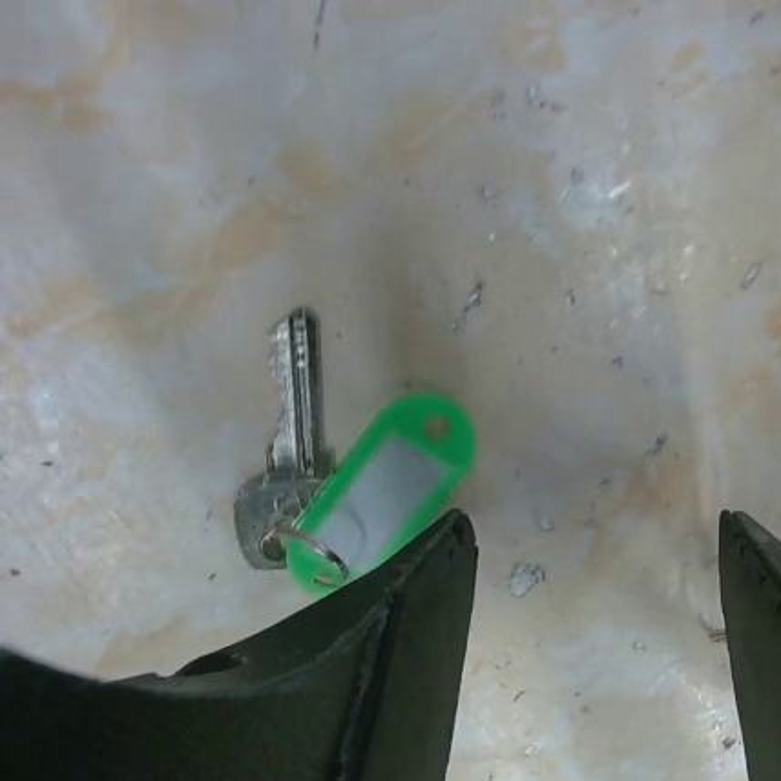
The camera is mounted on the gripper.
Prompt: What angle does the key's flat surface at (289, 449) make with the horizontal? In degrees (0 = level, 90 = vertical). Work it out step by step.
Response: Normal (right, down, forward): x=0.05, y=0.30, z=-0.95
Up: x=0.05, y=0.30, z=-0.95
Result: 0°

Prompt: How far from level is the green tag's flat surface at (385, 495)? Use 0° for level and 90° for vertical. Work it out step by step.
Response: Normal (right, down, forward): x=-0.03, y=0.10, z=-0.99
Up: x=0.05, y=0.30, z=-0.95
Result: 12°

